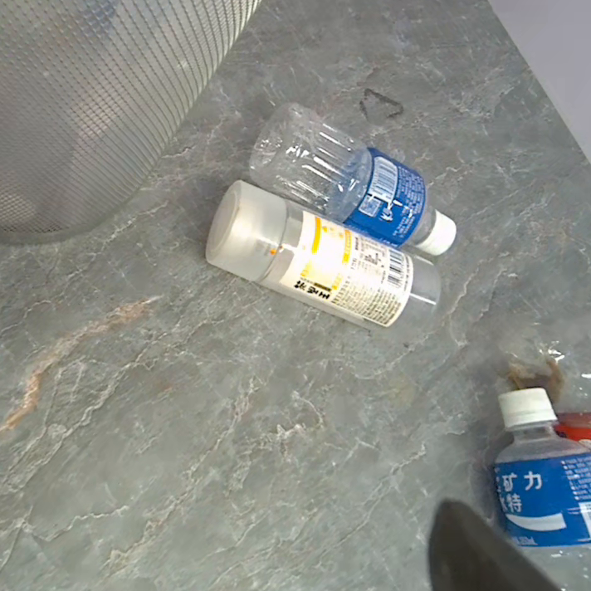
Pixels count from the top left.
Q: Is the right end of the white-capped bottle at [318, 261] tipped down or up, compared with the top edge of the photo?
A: Down.
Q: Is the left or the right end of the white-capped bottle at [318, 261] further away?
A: Right.
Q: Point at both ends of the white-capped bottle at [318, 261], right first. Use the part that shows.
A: [433, 314] and [215, 214]
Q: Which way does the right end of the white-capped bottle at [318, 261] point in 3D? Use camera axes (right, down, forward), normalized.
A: (0.86, 0.36, 0.35)
